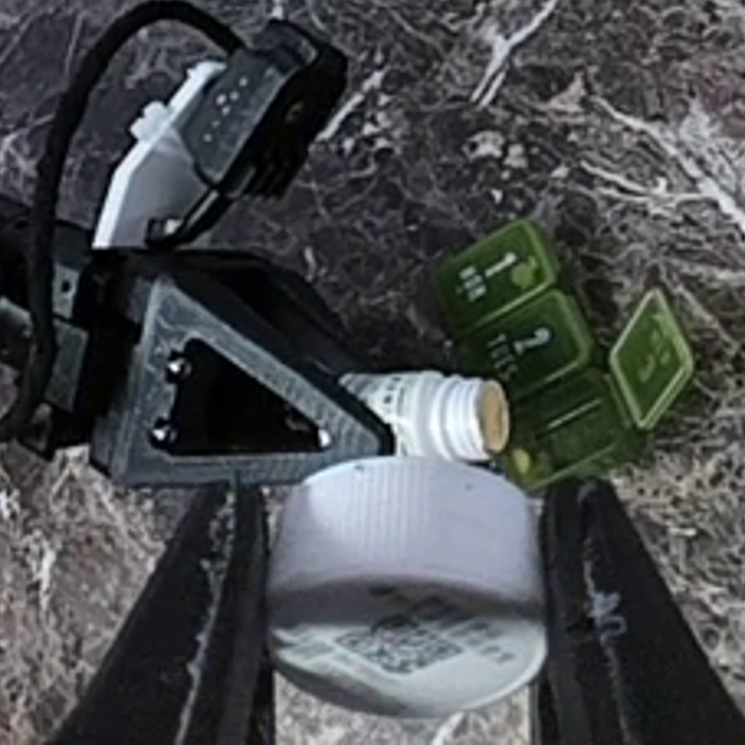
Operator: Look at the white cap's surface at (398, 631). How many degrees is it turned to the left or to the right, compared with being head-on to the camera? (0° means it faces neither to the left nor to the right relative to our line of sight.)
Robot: Left by 3°.
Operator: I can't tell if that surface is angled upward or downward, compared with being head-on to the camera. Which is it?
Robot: Down.
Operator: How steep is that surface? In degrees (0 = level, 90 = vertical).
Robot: 64°.
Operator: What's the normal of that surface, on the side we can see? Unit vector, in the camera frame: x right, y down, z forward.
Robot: [-0.05, 0.67, -0.74]
